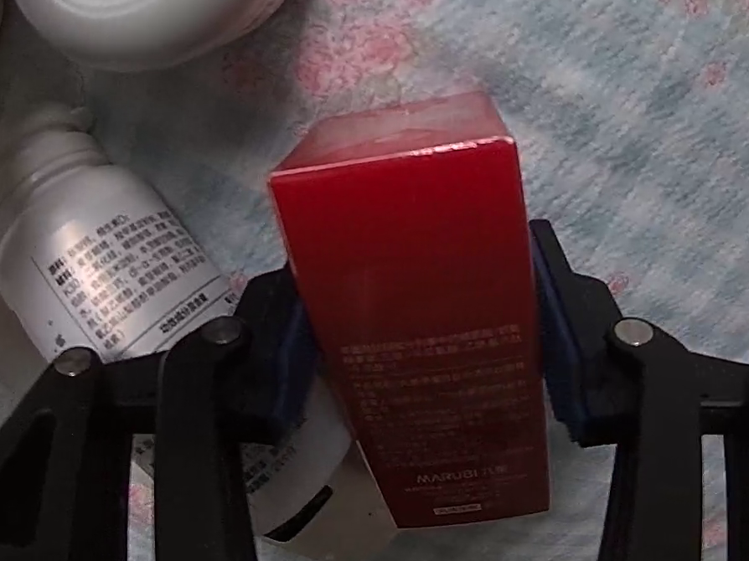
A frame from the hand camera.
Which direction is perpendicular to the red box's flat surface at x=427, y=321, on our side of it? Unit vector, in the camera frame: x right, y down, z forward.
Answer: x=-0.09, y=0.52, z=-0.85
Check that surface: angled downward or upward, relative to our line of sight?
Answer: Down.
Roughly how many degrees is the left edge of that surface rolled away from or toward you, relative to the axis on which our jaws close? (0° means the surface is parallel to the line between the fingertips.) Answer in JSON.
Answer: {"direction": "none", "degrees": 0}
